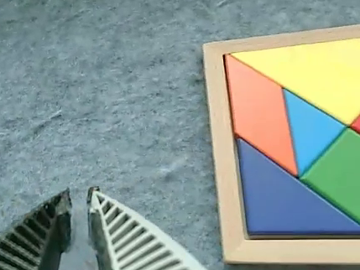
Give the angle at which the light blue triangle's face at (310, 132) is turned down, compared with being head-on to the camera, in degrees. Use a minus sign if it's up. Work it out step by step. Normal (right, down, forward): (-0.04, -0.41, -0.91)
Result: -25
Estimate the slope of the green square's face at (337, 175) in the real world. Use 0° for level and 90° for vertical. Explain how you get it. Normal (right, down, forward): (-0.03, -0.41, -0.91)
Up: (-0.04, -0.41, -0.91)
Result: 1 degree.
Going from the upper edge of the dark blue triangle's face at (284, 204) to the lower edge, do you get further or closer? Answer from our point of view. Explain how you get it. Normal (right, down, forward): (-0.07, -0.39, -0.92)
Result: Closer.
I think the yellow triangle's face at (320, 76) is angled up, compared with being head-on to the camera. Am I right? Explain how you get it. Normal (right, down, forward): (-0.04, -0.42, -0.91)
Result: Yes.
